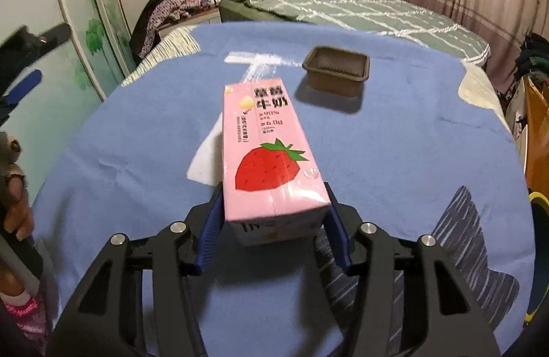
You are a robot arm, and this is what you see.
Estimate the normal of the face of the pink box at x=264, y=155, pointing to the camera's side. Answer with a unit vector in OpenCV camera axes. x=-0.06, y=-0.55, z=-0.83
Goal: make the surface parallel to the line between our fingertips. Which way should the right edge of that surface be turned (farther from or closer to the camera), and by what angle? turn it farther from the camera by 4°
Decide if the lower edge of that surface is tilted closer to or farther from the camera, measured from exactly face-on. closer
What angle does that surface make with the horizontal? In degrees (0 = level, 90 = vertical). 4°
